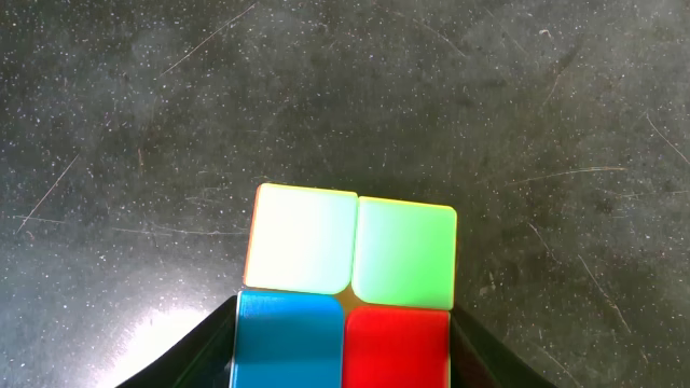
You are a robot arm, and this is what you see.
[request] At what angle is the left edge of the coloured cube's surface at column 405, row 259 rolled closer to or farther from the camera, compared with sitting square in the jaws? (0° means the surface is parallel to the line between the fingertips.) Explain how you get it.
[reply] Normal (right, down, forward): [0.09, -0.21, -0.97]
Line between the fingertips: [1.00, 0.02, 0.00]
Result: closer by 5 deg
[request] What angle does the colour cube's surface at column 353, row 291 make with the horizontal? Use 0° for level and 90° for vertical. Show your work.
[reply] Normal (right, down, forward): [0.07, -0.21, -0.98]
Up: [0.07, -0.19, -0.98]
Result: 1 deg
